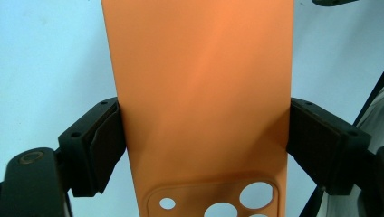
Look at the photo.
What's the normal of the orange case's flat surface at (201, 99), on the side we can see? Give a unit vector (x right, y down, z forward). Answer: [0.02, 0.23, -0.97]
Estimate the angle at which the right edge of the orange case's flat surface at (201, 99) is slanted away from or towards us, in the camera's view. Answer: away from us by 4 degrees
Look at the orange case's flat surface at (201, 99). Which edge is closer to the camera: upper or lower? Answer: the upper edge
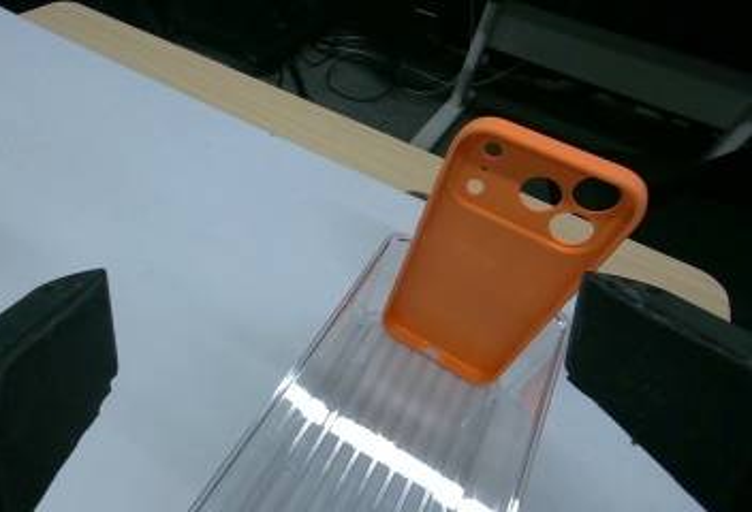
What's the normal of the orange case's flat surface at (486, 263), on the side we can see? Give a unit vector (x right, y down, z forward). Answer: [-0.43, 0.57, -0.70]
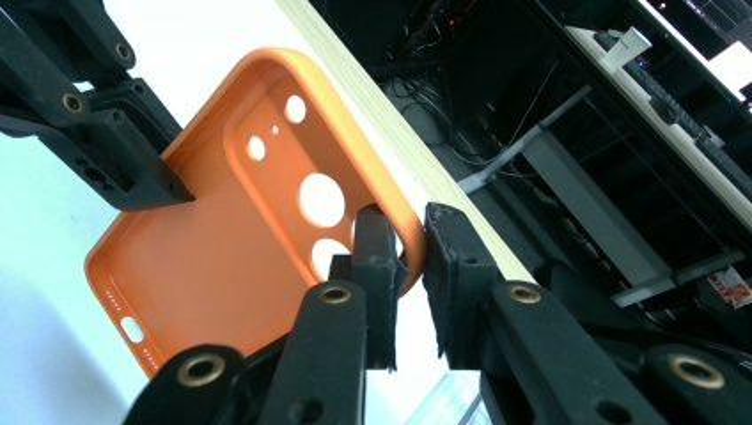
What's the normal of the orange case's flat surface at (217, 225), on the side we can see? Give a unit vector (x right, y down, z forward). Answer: [-0.33, 0.30, -0.89]
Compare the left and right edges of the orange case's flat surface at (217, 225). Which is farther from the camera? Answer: the left edge
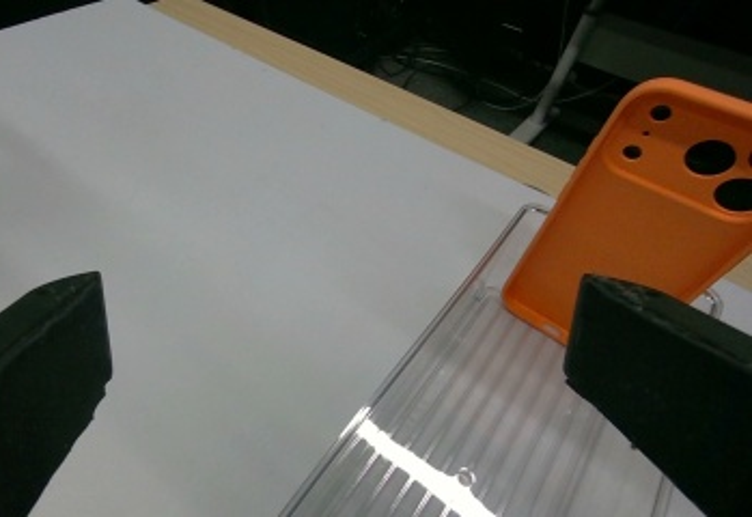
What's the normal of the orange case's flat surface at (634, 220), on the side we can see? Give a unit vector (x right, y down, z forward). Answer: [-0.54, 0.51, -0.67]
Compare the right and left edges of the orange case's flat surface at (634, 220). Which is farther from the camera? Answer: the left edge
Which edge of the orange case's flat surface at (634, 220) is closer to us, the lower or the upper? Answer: the upper edge
